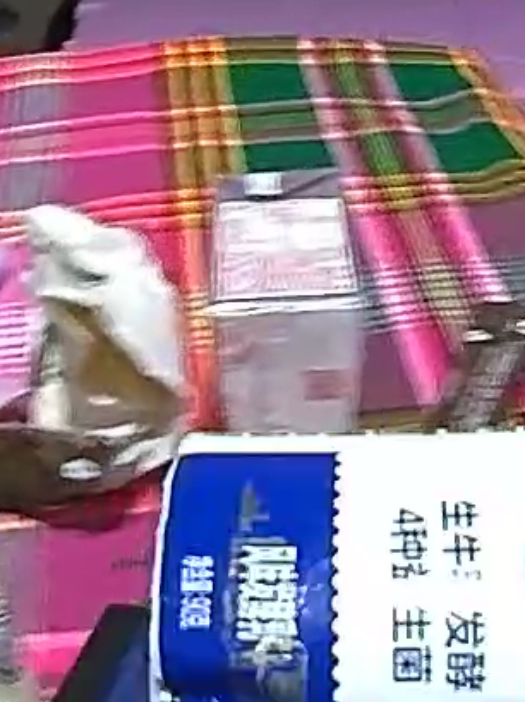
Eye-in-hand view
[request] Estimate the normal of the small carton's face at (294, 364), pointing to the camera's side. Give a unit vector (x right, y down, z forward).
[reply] [0.03, 0.57, -0.82]
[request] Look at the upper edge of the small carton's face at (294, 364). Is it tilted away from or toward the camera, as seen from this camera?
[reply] Toward the camera.
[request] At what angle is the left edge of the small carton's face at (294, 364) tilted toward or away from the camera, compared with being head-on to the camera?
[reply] 4 deg toward the camera.
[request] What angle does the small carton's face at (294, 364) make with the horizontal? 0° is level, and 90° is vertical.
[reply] 87 deg.
